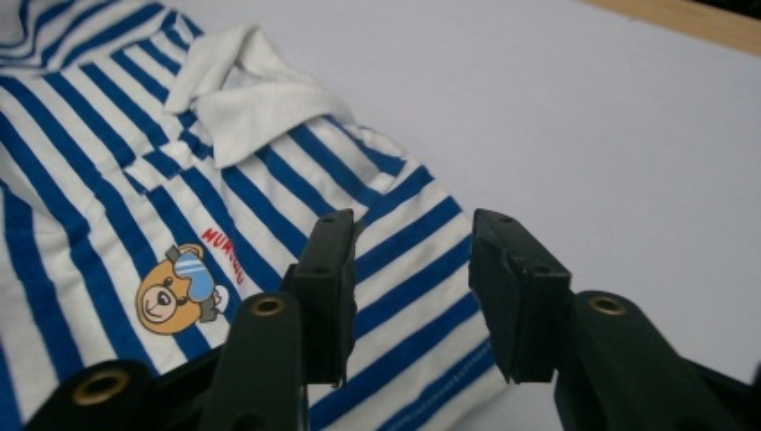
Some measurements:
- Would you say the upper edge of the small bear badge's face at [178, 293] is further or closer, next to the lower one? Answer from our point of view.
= further
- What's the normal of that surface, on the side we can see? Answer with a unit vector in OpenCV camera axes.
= x=-0.02, y=-0.55, z=-0.84
